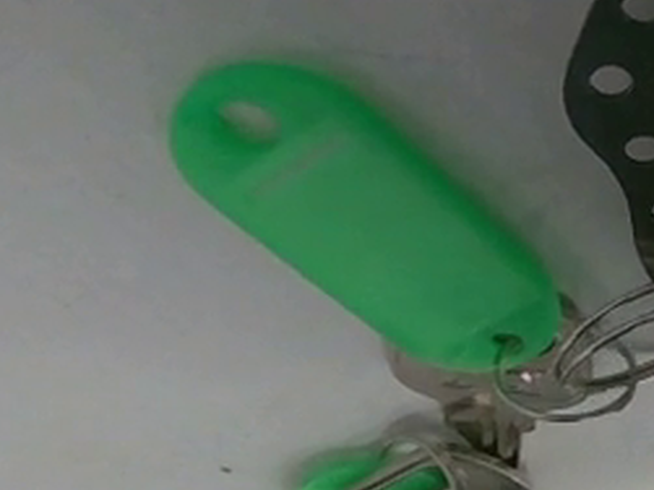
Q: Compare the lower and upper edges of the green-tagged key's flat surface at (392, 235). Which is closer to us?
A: upper
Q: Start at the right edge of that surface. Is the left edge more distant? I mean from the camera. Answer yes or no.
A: yes
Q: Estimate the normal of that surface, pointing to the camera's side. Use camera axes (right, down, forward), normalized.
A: (-0.18, 0.64, -0.74)
